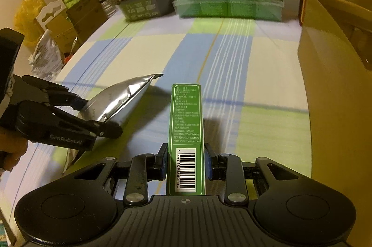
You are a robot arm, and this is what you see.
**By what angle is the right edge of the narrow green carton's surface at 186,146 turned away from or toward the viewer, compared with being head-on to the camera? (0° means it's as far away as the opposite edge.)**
toward the viewer by 1 deg

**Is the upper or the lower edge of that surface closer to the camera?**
the lower edge

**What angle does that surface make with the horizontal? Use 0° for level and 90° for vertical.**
11 deg

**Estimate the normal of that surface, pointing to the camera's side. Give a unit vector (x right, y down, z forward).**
x=-0.02, y=-0.42, z=-0.91

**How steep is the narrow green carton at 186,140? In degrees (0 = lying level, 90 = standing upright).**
5 deg

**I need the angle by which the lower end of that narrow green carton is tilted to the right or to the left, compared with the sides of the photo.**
0 deg

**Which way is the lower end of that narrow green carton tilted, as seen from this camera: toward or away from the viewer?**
toward the viewer

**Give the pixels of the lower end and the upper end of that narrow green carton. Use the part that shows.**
185,195 and 186,83

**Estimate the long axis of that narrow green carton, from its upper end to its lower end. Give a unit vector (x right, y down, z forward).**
x=0.00, y=0.91, z=-0.42

